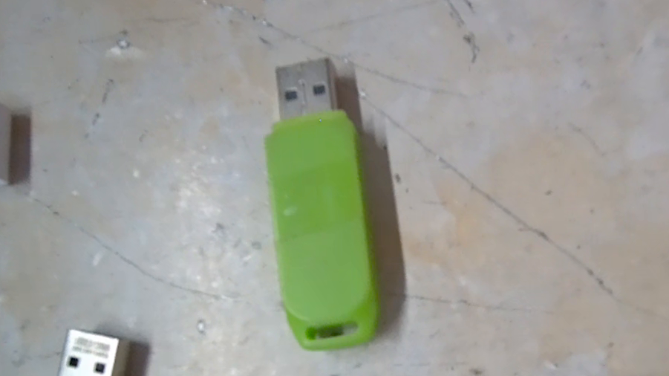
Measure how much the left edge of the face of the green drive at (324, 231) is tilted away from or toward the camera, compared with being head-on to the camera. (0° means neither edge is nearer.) Away by 18 degrees
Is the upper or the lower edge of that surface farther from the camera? Upper
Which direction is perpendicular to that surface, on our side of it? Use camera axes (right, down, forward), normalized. x=-0.28, y=-0.33, z=-0.90
